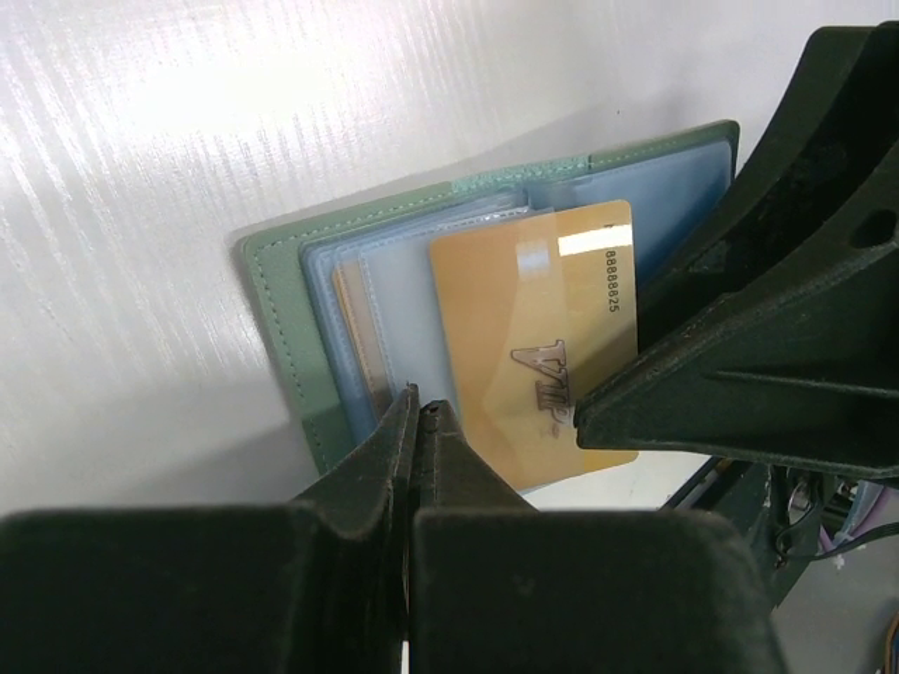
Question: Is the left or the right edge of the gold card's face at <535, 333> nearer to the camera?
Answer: Left

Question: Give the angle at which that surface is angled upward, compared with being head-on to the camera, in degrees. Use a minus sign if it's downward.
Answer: -21

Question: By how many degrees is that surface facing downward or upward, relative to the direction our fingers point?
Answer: 29 degrees up

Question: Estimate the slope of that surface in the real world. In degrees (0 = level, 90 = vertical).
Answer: 34 degrees

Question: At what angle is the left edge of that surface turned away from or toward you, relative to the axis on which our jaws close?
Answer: 5 degrees toward

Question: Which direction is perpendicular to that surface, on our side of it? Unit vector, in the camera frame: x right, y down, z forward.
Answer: (0.07, 0.35, -0.93)

